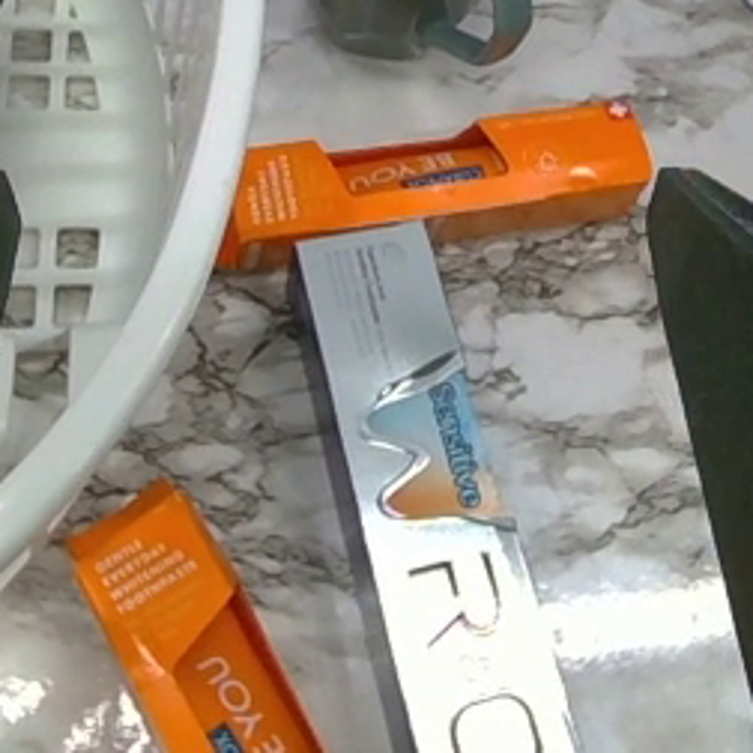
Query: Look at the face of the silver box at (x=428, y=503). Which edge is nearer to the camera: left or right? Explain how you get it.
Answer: Normal (right, down, forward): [0.14, -0.32, -0.94]
Result: Left.
